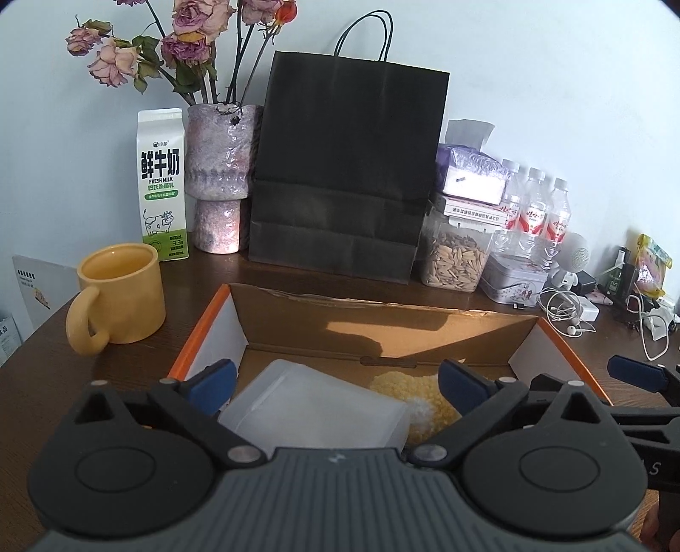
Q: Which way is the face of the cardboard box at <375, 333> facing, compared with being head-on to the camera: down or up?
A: down
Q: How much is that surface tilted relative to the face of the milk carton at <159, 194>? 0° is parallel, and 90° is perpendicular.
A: 33°
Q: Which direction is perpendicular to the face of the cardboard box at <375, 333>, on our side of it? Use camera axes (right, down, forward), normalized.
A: [0.02, 0.43, -0.90]
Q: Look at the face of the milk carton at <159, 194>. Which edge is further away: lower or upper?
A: the lower edge
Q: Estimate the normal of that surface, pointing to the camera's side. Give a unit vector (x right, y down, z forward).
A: [0.56, 0.41, -0.72]
